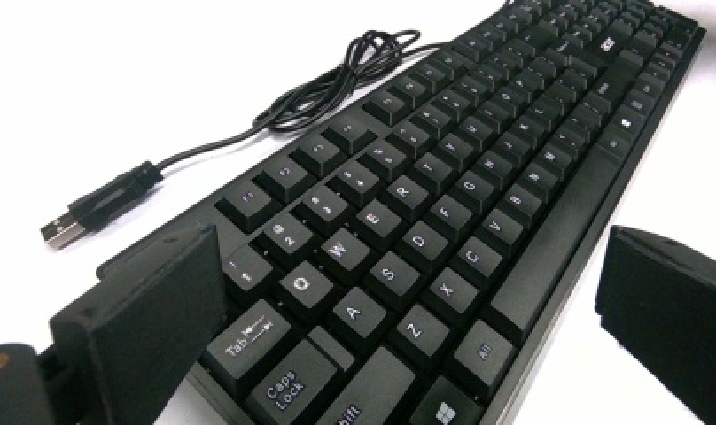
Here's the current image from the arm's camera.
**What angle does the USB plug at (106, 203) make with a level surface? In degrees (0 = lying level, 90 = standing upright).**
6 degrees

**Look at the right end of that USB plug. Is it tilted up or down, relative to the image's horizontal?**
Up

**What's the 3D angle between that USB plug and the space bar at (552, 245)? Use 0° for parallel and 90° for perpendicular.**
7 degrees

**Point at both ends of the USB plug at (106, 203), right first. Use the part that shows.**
(156, 168) and (48, 243)

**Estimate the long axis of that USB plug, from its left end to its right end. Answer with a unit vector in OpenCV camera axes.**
(0.62, -0.65, 0.44)

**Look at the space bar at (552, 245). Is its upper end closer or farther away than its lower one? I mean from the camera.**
Farther away

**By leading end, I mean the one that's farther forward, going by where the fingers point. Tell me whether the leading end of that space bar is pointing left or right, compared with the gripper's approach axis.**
Right

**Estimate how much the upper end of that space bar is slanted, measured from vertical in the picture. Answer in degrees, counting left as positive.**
-32

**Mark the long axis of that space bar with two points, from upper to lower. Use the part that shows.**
(610, 151) and (498, 333)

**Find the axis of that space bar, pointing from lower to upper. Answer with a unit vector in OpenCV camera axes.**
(0.65, -0.56, 0.51)

